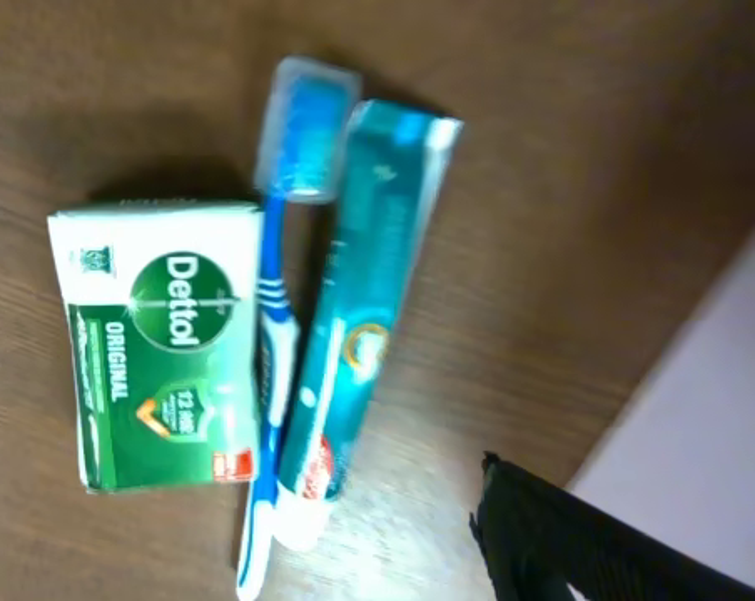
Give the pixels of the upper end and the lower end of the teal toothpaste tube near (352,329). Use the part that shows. (414,107) and (290,547)
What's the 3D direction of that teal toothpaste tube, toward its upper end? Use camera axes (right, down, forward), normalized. [0.26, -0.95, -0.18]
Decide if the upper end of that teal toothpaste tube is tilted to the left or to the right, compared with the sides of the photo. Right
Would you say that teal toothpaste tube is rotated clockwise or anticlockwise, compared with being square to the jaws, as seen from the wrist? Clockwise
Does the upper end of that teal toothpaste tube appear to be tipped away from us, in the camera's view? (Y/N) N
